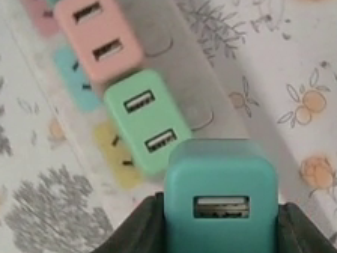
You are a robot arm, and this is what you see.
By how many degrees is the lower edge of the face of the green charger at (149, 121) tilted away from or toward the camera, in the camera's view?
Toward by 11°.
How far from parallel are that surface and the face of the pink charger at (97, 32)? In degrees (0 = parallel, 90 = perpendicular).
3°.
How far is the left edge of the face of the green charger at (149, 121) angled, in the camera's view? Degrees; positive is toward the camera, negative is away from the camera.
0
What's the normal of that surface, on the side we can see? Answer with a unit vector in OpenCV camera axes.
x=0.03, y=-0.17, z=-0.98
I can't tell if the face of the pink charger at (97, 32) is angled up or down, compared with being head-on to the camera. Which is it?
Up.
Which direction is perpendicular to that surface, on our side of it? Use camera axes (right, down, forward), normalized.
x=-0.01, y=-0.18, z=-0.98
